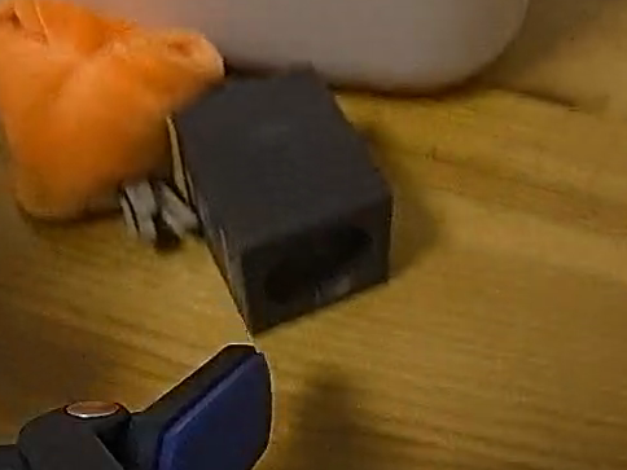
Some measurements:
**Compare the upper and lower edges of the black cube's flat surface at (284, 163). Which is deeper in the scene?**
upper

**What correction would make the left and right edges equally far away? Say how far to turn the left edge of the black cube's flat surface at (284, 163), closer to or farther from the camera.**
turn it 3° closer to the camera

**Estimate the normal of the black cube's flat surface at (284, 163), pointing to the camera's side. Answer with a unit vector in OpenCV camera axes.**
x=-0.02, y=-0.59, z=-0.81

